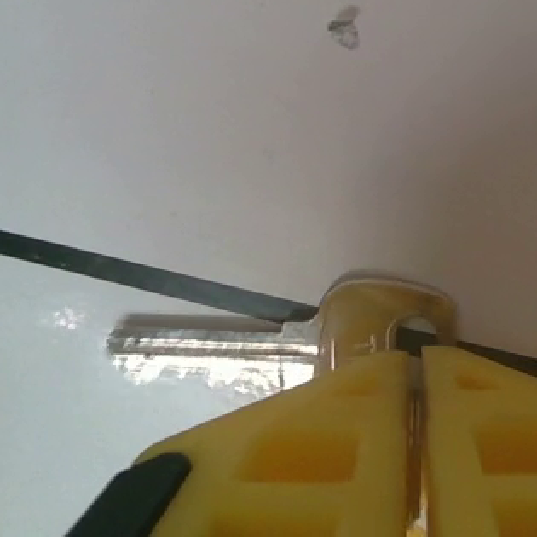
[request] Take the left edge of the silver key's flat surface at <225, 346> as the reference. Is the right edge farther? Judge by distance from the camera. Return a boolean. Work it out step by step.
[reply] Normal (right, down, forward): x=-0.33, y=0.36, z=-0.87
Result: false
